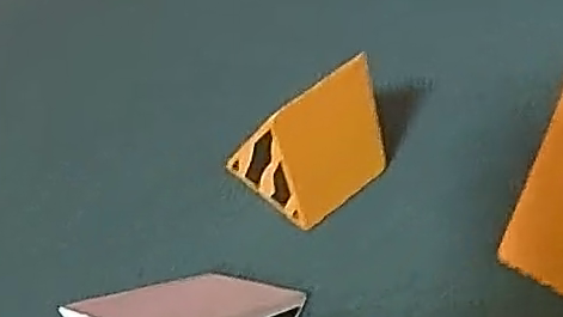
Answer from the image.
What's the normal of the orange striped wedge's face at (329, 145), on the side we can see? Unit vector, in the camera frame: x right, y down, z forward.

(0.58, 0.45, -0.68)

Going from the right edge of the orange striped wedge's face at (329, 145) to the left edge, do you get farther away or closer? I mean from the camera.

Closer

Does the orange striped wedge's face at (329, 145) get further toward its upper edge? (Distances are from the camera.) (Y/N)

N

